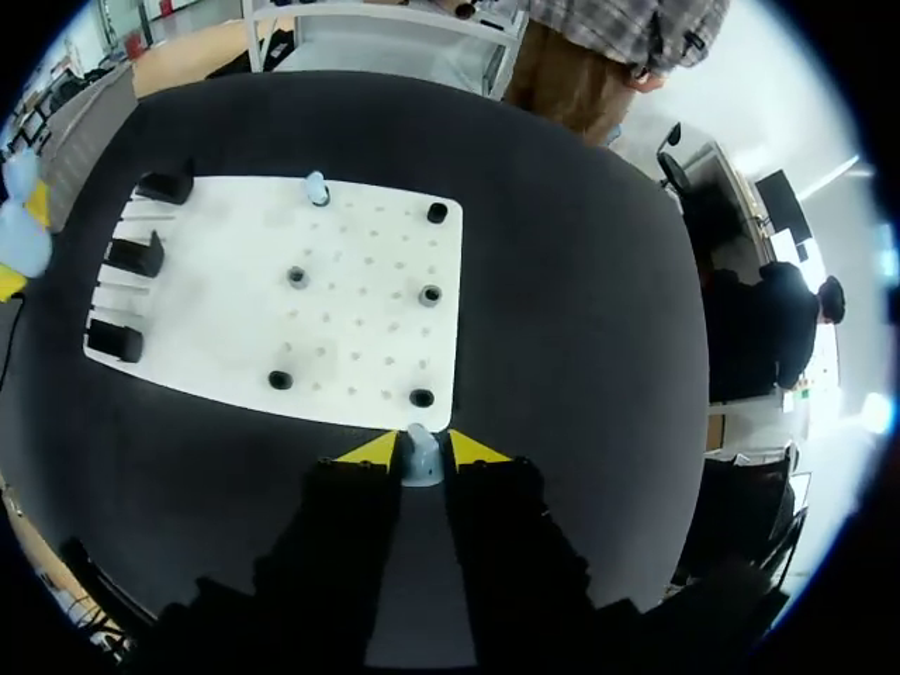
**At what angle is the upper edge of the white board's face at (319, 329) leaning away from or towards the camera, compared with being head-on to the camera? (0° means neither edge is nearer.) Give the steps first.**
Normal (right, down, forward): x=0.30, y=-0.16, z=-0.94
Result: 11° away from the camera.

